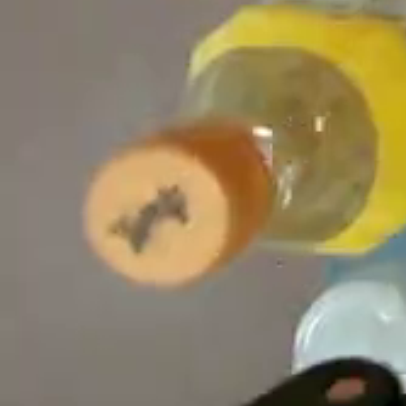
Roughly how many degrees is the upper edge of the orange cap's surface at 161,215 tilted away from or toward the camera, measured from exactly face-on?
toward by 23°

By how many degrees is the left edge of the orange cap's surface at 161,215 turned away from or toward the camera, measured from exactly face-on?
away by 34°

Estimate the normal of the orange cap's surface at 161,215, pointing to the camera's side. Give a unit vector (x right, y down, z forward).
[-0.50, 0.32, -0.81]

